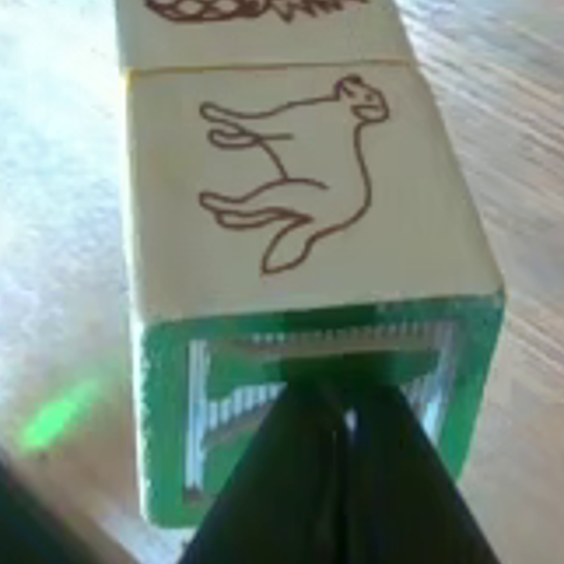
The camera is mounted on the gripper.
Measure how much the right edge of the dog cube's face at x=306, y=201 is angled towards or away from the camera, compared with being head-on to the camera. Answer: away by 6 deg
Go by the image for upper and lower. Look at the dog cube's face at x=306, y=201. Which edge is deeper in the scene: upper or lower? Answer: upper
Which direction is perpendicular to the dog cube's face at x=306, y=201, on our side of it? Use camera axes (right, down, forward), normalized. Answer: [0.06, -0.61, -0.79]
